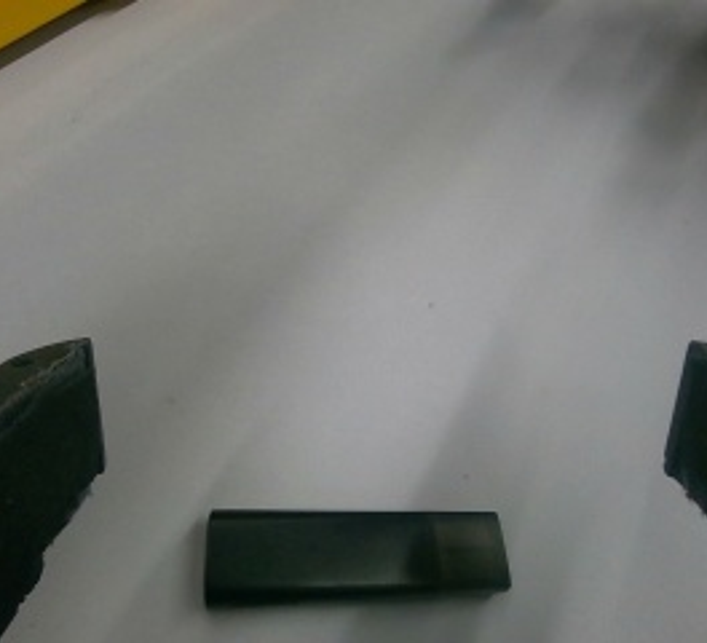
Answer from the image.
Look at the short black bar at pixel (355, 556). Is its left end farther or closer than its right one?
Closer.

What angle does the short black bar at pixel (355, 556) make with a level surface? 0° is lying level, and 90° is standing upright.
1 degree.

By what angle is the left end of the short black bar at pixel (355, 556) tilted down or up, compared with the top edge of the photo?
Down by 2 degrees.

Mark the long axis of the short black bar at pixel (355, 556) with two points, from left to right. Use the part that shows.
(206, 560) and (506, 551)

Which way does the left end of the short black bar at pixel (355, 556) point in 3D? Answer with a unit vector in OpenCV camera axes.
(-0.98, -0.03, -0.19)

